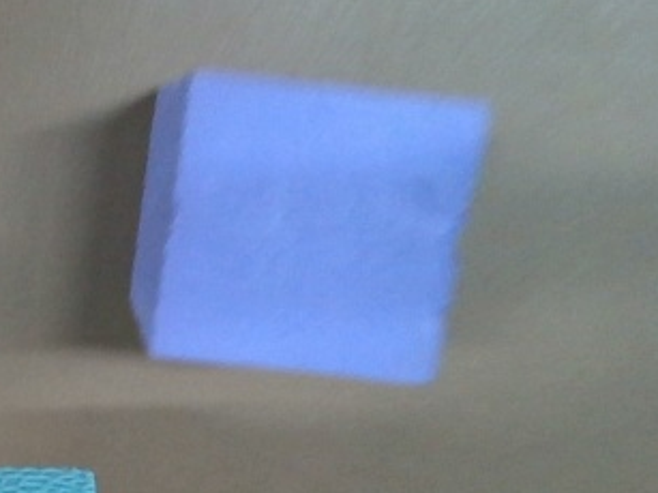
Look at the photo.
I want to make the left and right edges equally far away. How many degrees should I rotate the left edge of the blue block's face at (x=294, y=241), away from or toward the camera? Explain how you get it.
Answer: Normal (right, down, forward): x=0.27, y=0.11, z=-0.95
Result: Turn it 14° away from the camera.
